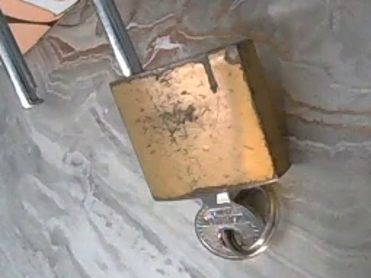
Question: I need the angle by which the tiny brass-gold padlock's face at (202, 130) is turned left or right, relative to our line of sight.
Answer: 33 degrees left

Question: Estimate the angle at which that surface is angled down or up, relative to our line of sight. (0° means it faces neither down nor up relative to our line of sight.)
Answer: 19 degrees down

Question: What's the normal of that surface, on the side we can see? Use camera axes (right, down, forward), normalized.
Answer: (-0.55, 0.29, -0.78)

